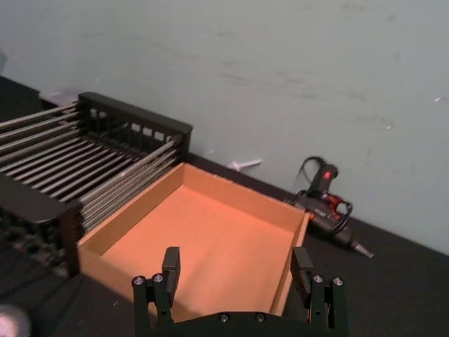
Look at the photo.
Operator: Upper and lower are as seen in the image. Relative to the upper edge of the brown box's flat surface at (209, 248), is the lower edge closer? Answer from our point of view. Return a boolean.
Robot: True
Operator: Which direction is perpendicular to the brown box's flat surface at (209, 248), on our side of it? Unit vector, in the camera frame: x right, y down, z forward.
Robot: x=0.17, y=-0.85, z=-0.50
